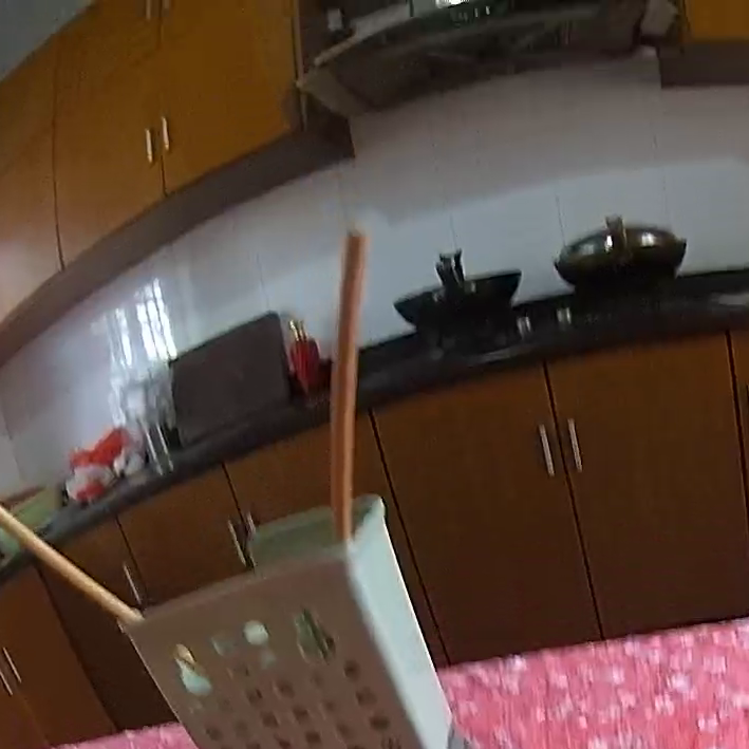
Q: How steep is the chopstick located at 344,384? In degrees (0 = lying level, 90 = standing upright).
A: 62 degrees.
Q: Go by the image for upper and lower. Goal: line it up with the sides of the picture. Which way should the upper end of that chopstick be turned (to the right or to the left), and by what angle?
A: Turn it left by 3 degrees.
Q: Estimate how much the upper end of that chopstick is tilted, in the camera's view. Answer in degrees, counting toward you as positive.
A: 26
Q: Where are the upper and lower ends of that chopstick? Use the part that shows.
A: 358,230 and 343,541
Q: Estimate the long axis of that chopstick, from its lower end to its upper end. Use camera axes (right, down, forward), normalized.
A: [0.03, -0.92, -0.40]
